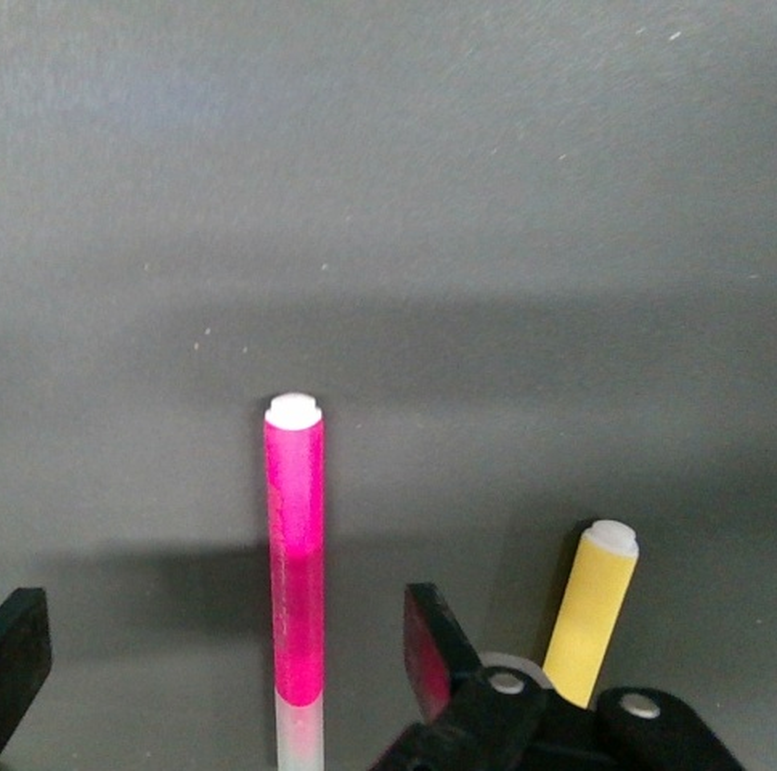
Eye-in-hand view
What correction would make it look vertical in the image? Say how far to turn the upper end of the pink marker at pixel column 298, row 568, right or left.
0°.
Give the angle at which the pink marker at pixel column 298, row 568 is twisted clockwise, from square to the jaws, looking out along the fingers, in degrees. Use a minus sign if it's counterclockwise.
0
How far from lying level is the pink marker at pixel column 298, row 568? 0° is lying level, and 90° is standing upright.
2°.
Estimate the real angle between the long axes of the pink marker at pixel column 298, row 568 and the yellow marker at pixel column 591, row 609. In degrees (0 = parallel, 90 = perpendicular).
7°.
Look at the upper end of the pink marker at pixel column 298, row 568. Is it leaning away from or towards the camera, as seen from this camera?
Towards.
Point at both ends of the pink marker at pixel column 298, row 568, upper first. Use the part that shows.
column 297, row 394 and column 299, row 770
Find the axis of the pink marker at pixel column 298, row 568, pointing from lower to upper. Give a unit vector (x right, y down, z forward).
(0.04, -0.95, -0.32)
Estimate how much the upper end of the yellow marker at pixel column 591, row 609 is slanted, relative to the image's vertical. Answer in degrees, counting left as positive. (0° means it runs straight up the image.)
-18
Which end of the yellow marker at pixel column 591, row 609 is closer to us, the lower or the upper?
Upper.
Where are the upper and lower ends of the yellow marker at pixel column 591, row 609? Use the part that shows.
column 619, row 522 and column 562, row 698
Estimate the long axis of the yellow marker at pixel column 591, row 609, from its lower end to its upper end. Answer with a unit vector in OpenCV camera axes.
(0.16, -0.95, -0.28)
